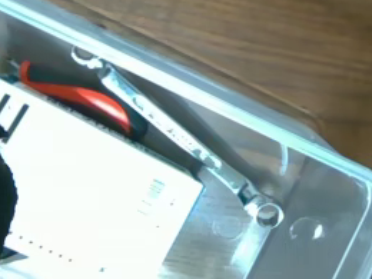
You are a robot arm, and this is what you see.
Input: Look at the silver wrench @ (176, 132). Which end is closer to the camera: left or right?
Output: the left end
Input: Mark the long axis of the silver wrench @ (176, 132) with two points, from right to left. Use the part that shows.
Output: (281, 221) and (74, 46)
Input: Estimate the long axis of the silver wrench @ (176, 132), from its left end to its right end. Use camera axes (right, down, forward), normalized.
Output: [0.74, 0.61, 0.28]
